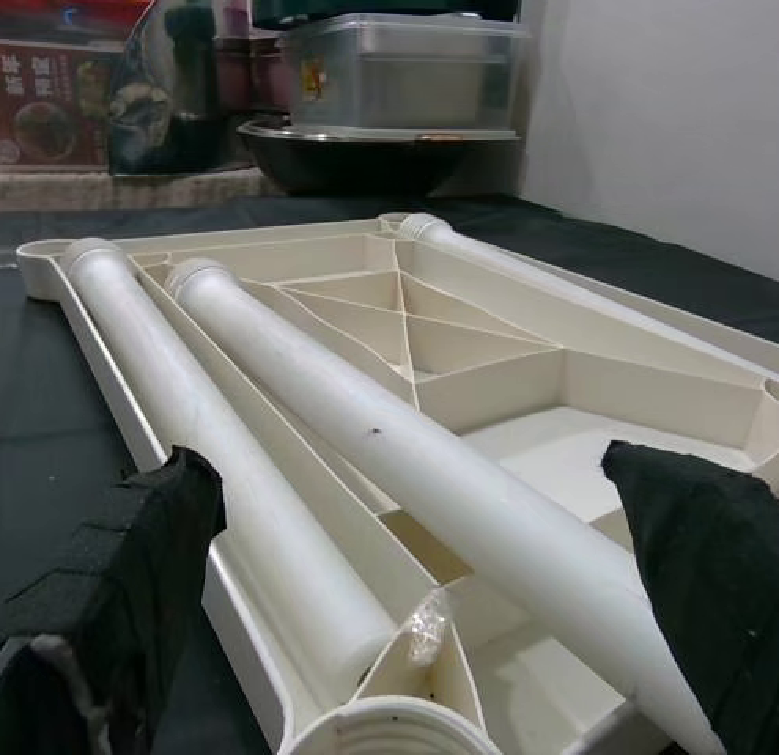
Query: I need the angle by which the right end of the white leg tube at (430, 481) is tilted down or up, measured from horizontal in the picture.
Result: down by 40°
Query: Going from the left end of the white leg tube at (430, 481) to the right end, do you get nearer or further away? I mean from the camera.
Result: nearer
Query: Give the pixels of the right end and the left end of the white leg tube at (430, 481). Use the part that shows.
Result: (734, 735) and (176, 268)
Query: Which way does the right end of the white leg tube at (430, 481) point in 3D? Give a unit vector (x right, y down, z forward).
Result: x=0.56, y=0.38, z=-0.74
